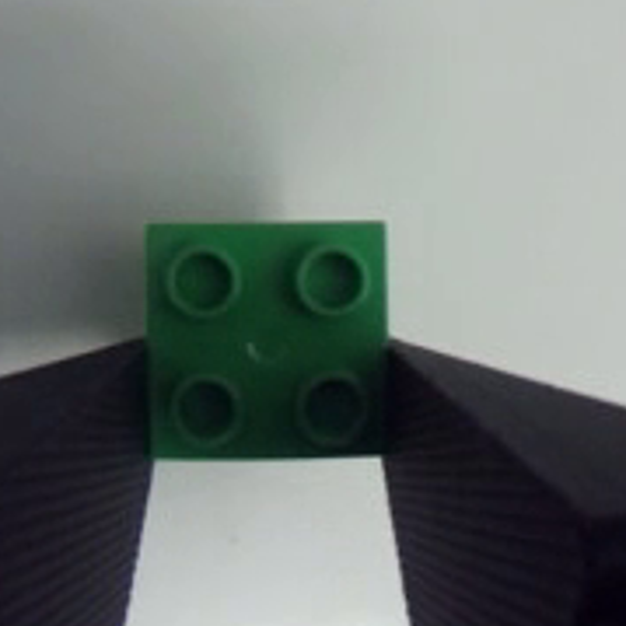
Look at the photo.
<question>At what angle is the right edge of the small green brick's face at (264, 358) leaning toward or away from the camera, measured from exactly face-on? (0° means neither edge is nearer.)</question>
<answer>0 degrees</answer>
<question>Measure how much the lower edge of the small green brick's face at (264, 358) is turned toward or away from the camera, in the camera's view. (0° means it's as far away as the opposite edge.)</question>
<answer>10 degrees away</answer>
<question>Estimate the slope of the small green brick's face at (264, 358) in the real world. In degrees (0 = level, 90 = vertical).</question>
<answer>17 degrees</answer>
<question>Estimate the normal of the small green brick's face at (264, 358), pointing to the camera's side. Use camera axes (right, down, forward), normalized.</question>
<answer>[0.07, 0.11, -0.99]</answer>
